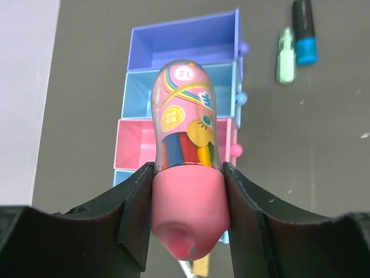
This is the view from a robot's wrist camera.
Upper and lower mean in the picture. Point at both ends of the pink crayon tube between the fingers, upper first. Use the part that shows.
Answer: (179, 60) and (192, 260)
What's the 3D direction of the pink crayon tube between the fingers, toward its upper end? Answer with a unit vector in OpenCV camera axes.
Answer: (-0.06, -0.84, 0.53)
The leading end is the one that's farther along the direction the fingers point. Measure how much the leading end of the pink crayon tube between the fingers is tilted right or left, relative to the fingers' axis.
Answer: 4 degrees left.
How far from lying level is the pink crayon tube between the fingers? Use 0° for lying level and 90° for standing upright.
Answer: 21 degrees.
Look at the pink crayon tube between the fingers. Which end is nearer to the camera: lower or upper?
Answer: Lower.
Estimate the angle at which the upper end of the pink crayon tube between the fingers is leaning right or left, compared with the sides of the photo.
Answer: 4 degrees left.
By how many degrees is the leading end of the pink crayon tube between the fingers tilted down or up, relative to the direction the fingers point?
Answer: 8 degrees up.
